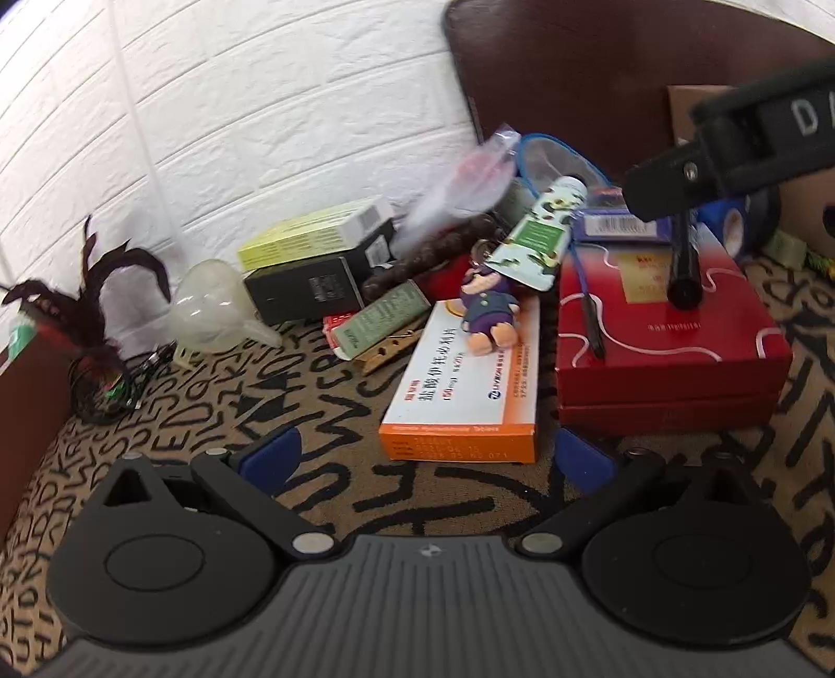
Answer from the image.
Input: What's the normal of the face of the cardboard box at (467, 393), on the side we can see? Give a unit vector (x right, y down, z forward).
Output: (-0.25, -0.78, -0.58)
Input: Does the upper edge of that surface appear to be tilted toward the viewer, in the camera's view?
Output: Nope
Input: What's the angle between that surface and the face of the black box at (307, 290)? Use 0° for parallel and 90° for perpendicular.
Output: 85°
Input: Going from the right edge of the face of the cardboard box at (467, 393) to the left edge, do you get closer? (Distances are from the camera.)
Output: Nope
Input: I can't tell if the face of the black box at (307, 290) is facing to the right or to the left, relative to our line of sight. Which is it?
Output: Left
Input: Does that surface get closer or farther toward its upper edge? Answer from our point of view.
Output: Closer
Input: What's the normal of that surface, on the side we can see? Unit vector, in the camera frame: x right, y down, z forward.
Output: (-0.27, 0.55, -0.79)
